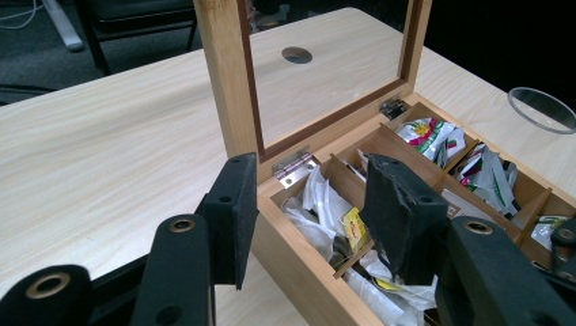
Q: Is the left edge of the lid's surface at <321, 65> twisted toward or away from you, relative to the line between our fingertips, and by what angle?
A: 41° toward
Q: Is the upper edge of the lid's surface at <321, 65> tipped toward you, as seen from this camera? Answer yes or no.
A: yes
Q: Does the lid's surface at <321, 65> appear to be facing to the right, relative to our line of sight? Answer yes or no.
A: yes
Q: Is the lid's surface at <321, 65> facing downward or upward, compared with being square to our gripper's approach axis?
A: down
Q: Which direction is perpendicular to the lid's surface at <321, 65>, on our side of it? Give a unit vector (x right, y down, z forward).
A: x=0.65, y=0.38, z=-0.65
